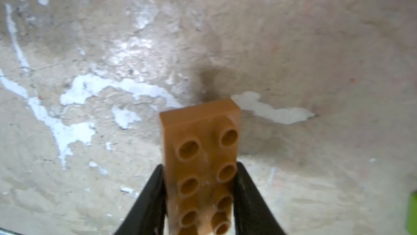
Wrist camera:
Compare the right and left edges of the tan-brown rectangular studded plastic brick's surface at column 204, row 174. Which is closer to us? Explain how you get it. Normal (right, down, forward): (0.34, 0.53, -0.78)
Result: The left edge
